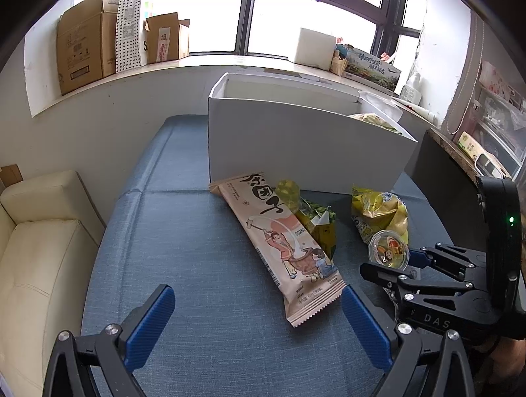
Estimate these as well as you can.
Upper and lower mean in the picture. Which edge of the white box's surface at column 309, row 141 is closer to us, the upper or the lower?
The upper edge

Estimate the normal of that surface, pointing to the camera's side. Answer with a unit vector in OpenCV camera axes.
x=0.06, y=0.69, z=-0.72

